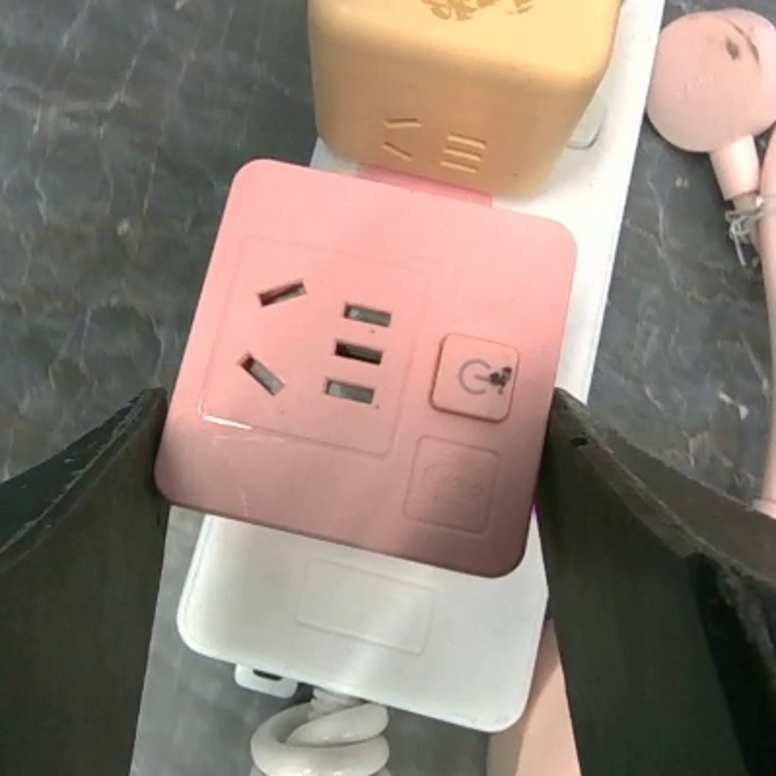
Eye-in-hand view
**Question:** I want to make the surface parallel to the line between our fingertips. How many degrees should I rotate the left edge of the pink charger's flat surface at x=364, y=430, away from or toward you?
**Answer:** 0 degrees

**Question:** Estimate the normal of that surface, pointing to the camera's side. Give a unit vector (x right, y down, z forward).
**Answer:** [0.03, -0.15, -0.99]

